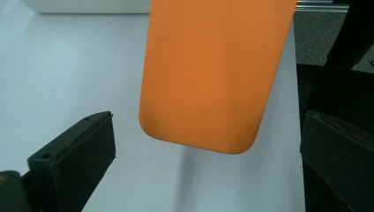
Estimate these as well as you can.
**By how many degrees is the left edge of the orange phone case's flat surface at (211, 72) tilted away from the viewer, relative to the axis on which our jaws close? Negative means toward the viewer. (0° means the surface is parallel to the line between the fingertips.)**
5

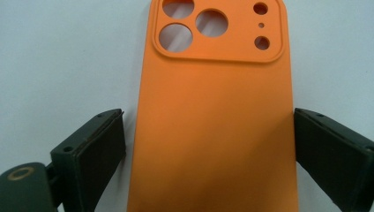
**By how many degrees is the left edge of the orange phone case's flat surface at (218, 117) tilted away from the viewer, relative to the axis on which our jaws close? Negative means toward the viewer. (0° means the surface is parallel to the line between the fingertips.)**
-1

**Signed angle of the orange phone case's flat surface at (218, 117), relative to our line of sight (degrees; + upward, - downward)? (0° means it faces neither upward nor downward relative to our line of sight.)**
7

